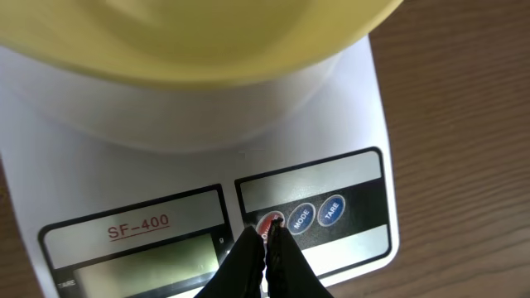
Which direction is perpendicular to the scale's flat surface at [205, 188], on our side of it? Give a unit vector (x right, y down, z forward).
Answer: x=0.21, y=0.10, z=-0.97
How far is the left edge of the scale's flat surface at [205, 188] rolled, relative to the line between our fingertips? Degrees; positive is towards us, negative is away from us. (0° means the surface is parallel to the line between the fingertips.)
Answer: 13
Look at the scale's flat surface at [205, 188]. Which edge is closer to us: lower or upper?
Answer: upper
